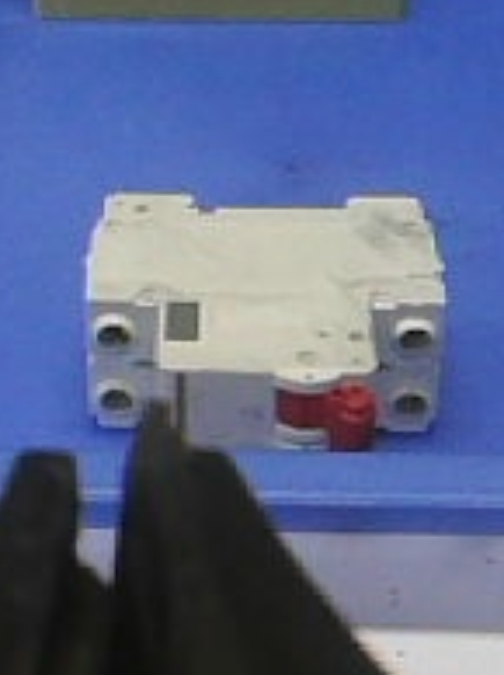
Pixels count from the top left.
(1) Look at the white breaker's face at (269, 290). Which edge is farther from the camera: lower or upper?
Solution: upper
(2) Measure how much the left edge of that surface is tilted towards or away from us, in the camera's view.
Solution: towards by 3°
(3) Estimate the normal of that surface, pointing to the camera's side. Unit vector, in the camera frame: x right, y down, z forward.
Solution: x=0.02, y=-0.78, z=-0.62
